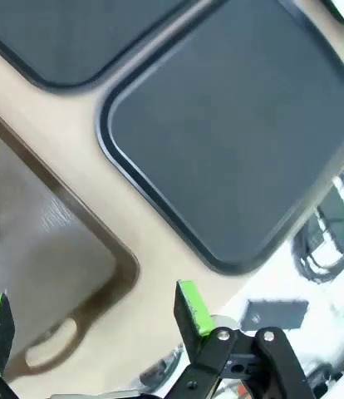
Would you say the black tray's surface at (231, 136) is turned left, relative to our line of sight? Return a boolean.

False

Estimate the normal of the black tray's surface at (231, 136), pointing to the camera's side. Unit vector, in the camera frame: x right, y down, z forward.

[0.24, 0.09, -0.97]

